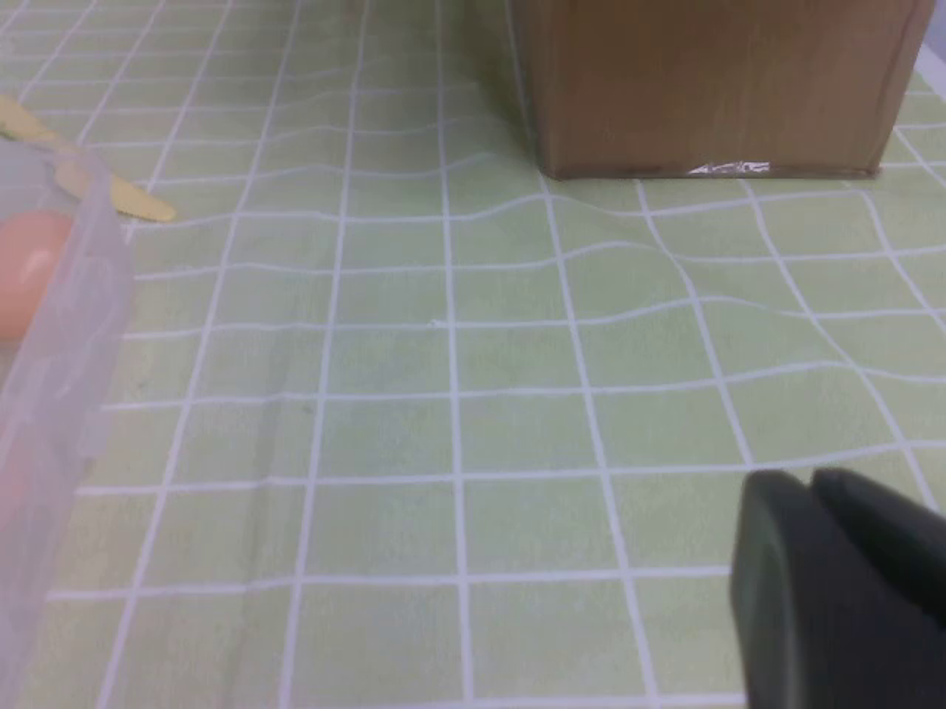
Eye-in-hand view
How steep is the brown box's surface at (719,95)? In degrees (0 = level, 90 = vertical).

89°

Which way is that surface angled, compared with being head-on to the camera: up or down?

down

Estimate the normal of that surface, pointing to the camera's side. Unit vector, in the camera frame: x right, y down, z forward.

(0.00, 0.65, -0.76)

